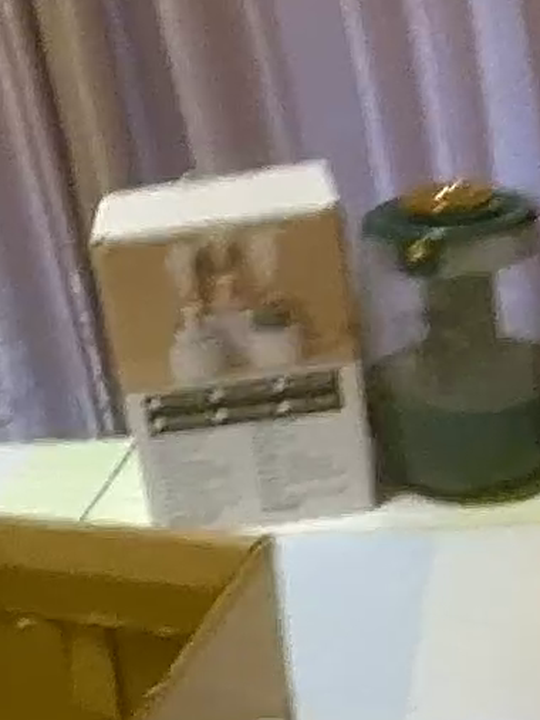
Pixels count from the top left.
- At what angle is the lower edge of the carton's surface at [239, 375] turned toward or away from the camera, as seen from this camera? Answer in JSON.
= {"direction": "away", "degrees": 21}
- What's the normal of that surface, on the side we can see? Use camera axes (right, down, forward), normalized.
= [0.04, 0.34, -0.94]
